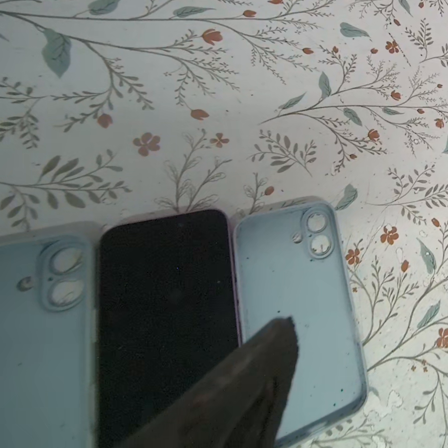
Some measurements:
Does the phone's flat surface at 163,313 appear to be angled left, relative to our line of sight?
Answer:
yes
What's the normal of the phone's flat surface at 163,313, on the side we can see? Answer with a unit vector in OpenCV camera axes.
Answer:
(-0.10, -0.20, -0.97)
